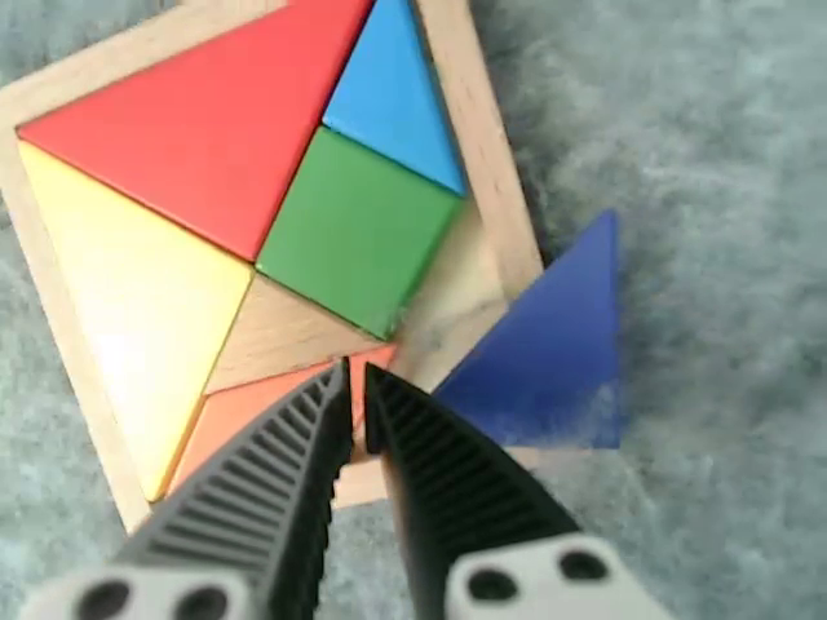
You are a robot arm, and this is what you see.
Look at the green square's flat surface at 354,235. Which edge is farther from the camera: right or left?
left
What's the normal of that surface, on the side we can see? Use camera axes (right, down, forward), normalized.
x=-0.19, y=0.13, z=-0.97
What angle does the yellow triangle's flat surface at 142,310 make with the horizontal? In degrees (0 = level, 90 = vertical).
1°
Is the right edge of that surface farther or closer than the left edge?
closer
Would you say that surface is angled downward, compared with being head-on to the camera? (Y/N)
Y
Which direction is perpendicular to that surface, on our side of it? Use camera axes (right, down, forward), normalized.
x=-0.21, y=0.16, z=-0.97
